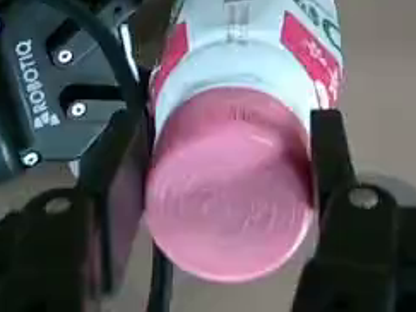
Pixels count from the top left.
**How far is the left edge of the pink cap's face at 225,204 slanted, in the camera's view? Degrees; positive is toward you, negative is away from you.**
-4

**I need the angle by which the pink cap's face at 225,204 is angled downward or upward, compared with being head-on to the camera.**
downward by 18°

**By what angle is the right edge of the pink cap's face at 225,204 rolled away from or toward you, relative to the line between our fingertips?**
0°

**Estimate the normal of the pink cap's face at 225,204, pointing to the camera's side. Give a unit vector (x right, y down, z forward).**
[-0.08, 0.25, -0.96]

